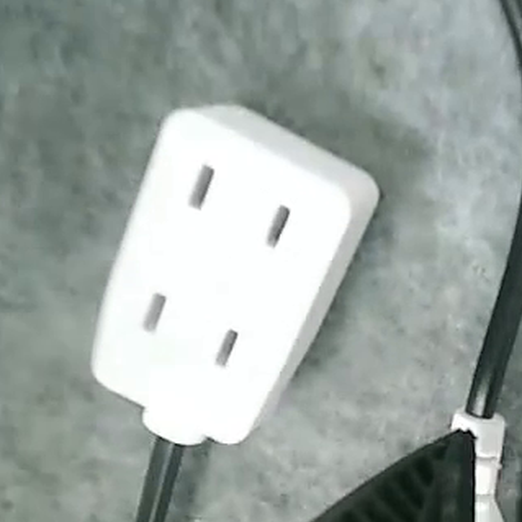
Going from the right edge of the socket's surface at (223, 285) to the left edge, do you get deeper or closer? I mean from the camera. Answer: deeper
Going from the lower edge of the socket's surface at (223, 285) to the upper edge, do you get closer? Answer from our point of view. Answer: yep
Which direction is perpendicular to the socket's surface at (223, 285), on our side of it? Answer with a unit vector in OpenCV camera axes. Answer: (-0.34, 0.22, -0.91)
